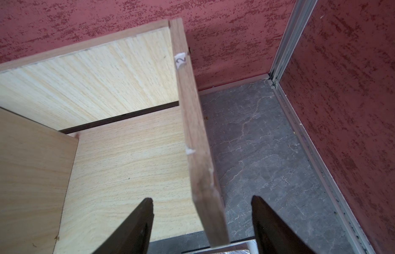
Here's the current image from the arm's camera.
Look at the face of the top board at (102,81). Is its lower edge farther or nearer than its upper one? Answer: Farther.
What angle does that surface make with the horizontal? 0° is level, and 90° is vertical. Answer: 88 degrees.
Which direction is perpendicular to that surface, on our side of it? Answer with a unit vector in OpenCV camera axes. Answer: x=0.20, y=0.86, z=-0.47
